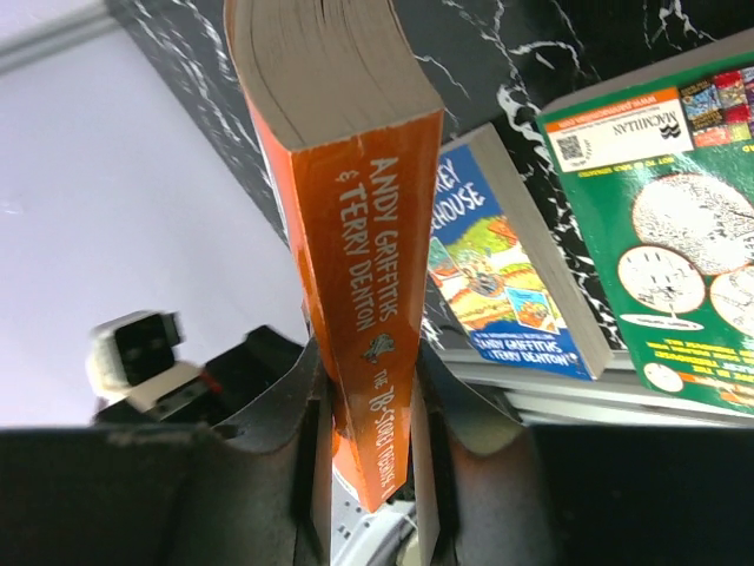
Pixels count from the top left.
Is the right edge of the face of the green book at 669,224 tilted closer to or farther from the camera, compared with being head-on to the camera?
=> closer
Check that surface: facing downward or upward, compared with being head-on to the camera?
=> down
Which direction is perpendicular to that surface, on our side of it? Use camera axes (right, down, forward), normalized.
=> x=-0.73, y=0.59, z=-0.36
